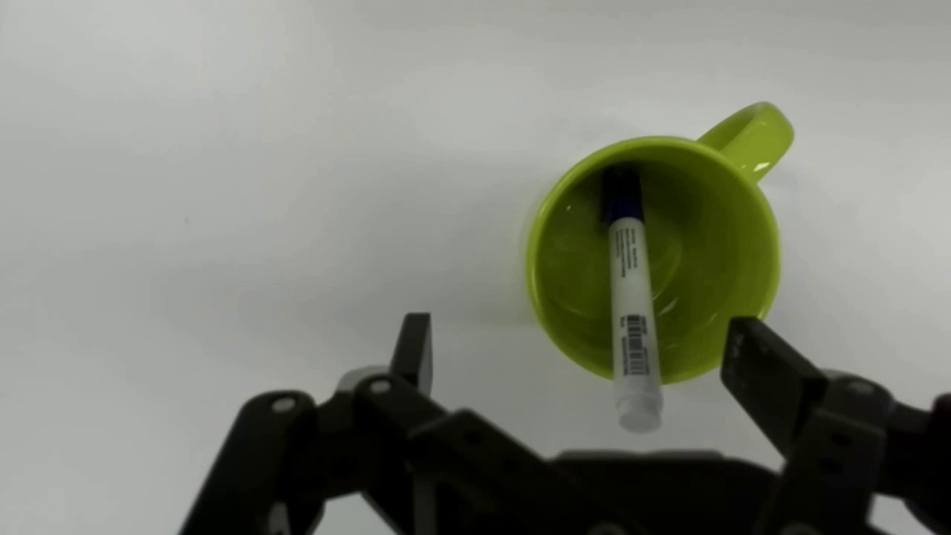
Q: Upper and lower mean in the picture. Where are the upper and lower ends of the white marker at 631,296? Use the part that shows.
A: 620,166 and 642,432
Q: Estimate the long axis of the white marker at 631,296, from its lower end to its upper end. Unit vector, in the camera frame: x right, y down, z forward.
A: [0.15, -0.67, 0.73]
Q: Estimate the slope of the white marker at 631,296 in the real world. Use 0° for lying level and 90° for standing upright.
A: 53 degrees
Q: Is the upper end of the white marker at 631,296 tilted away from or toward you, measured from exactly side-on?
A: Away
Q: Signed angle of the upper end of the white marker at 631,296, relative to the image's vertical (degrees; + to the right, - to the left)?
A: -5
